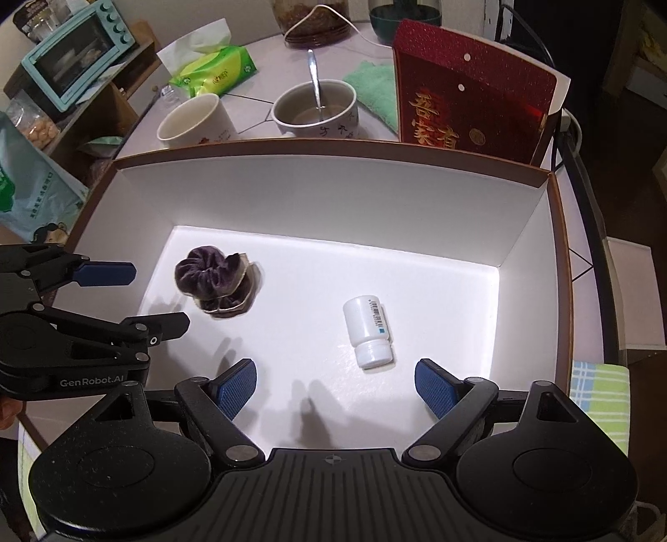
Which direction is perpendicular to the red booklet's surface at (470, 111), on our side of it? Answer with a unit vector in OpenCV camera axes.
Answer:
[-0.72, 0.66, -0.22]
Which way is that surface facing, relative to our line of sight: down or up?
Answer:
Down.
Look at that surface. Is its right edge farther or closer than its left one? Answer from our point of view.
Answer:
Closer.
